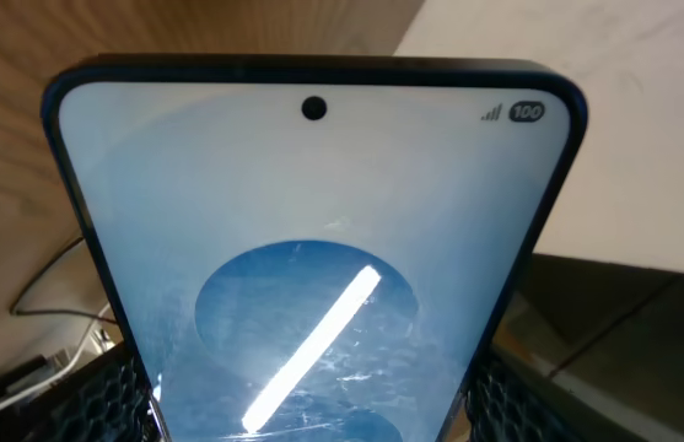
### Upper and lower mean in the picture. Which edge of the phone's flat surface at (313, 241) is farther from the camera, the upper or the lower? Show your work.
Normal (right, down, forward): (0.06, 0.54, -0.84)
Result: The lower edge.

